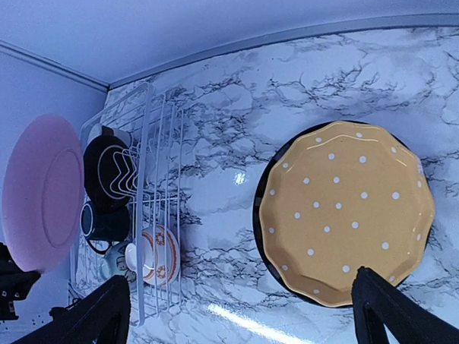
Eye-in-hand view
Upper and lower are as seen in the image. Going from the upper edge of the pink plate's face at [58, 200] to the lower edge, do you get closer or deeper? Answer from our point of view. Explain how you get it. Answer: Normal (right, down, forward): [0.99, 0.11, 0.06]
Result: Deeper
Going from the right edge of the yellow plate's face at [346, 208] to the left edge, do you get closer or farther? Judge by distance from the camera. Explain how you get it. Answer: Normal (right, down, forward): [-0.67, -0.17, -0.72]
Result: Farther
